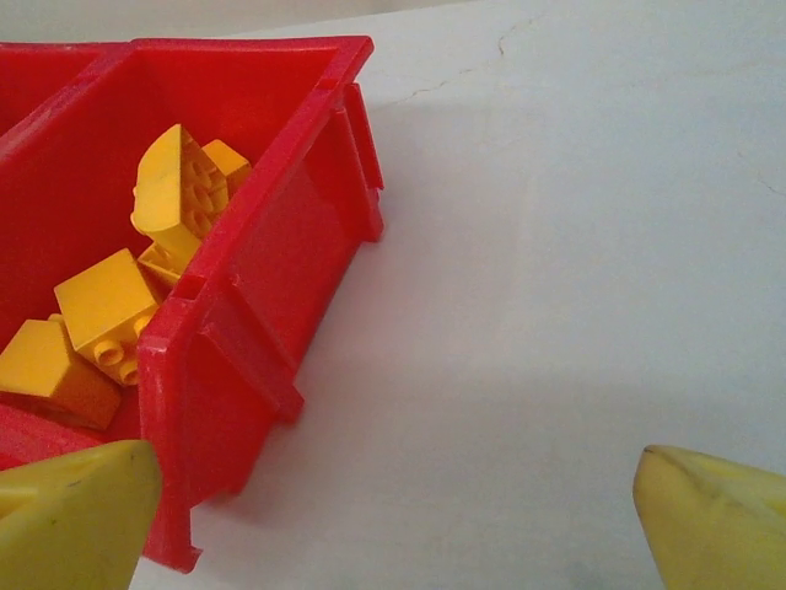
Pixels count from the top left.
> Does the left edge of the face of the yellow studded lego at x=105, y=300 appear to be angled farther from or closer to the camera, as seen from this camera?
Farther from the camera.
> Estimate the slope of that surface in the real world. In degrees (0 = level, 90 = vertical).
2°.
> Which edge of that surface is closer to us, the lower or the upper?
The lower edge.
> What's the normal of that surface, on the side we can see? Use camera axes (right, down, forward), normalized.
x=-0.15, y=-0.58, z=-0.80
